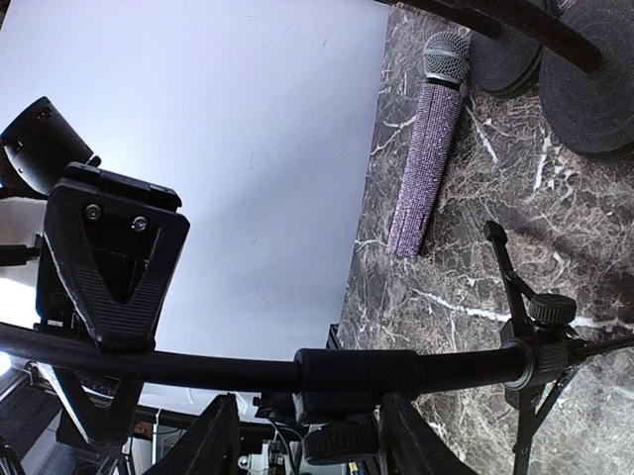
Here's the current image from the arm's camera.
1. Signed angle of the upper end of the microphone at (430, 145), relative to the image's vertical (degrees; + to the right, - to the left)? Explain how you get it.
Ends: upper (452, 32); lower (401, 255)
Result: 13
